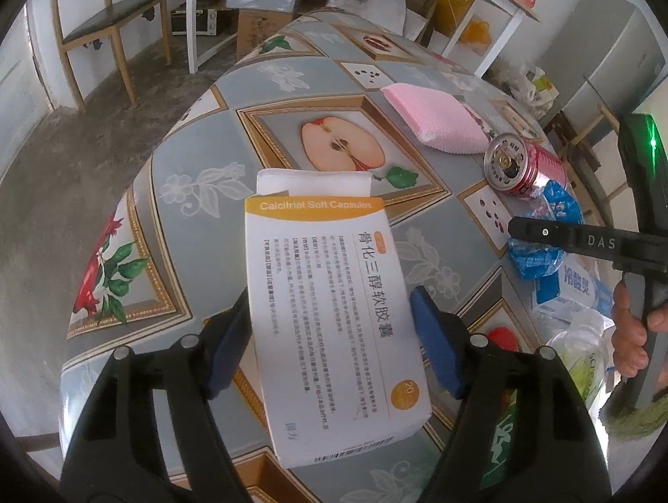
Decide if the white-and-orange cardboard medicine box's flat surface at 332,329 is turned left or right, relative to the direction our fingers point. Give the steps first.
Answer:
Normal (right, down, forward): [0.24, -0.37, -0.90]
Fingers: [0.00, -0.36, 0.93]
Result: Right
